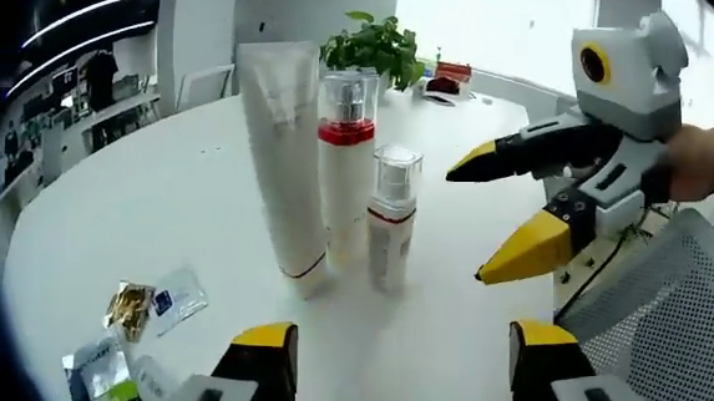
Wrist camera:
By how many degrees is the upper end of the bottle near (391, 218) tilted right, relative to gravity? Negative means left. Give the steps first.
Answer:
Ends: upper (402, 146); lower (382, 291)
Axis, lower to upper (right, down, forward): x=0.05, y=-0.87, z=-0.48
Up: x=0.03, y=-0.84, z=-0.54
Result: 0
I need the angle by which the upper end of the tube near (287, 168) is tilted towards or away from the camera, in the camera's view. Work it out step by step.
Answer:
Ends: upper (283, 39); lower (310, 296)
Axis, lower to upper (right, down, forward): x=0.00, y=-0.86, z=-0.52
Result: towards the camera by 30 deg
